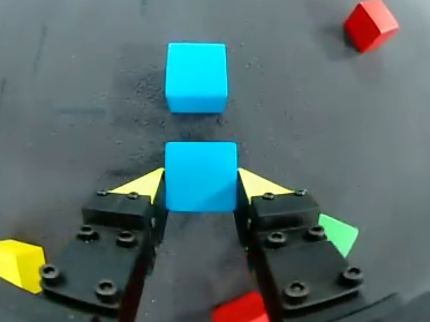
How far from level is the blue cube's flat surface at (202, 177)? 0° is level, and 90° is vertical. 2 deg.
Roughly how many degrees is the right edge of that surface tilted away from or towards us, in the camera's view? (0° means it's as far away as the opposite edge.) 0 deg.
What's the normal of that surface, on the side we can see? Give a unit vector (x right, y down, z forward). [0.06, -0.09, -0.99]
